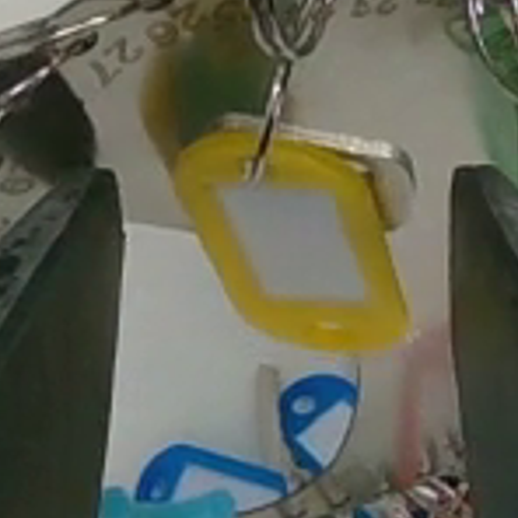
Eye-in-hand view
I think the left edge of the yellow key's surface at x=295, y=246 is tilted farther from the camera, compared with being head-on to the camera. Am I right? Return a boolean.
true

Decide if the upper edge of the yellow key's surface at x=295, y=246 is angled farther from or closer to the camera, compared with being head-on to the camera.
closer to the camera

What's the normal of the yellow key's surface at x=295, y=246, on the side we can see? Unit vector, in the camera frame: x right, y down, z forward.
[-0.14, 0.85, -0.51]

